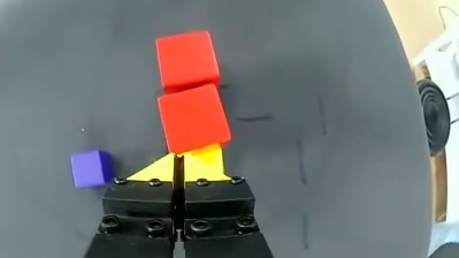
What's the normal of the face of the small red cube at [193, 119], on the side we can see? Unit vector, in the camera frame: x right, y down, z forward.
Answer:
(0.09, -0.19, -0.98)
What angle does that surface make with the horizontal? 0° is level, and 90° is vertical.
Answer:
2°
